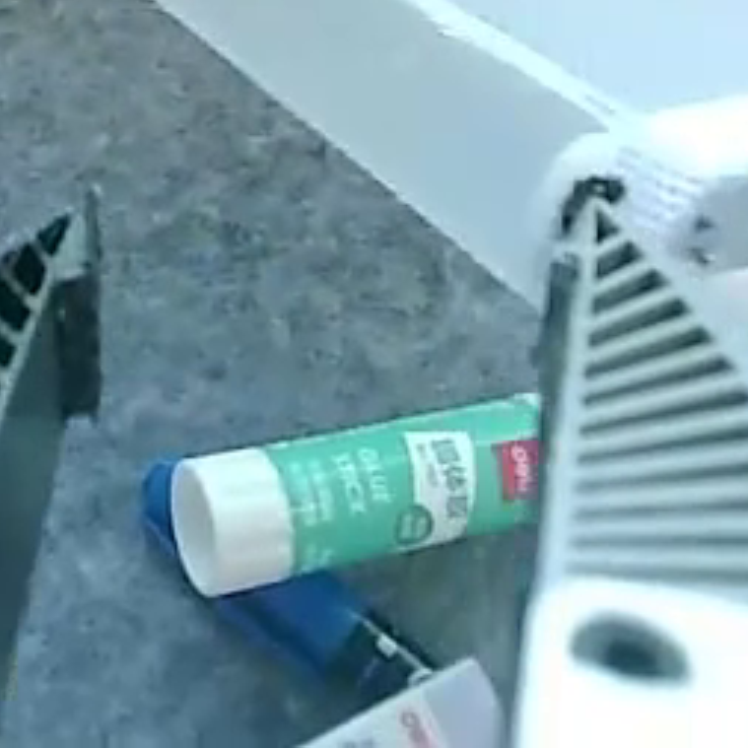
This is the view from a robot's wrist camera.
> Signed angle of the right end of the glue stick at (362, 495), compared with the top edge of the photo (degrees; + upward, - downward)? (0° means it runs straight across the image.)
12
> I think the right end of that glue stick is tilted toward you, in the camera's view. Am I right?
no
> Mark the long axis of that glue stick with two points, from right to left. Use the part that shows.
(554, 456) and (175, 534)
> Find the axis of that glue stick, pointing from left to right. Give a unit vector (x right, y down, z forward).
(0.88, -0.17, 0.44)
